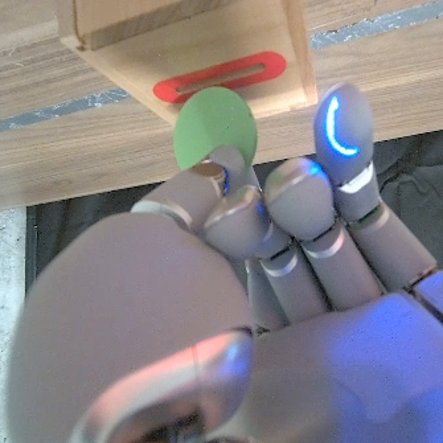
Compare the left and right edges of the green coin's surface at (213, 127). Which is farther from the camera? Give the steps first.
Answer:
Normal (right, down, forward): x=-0.38, y=0.00, z=-0.92
Result: left
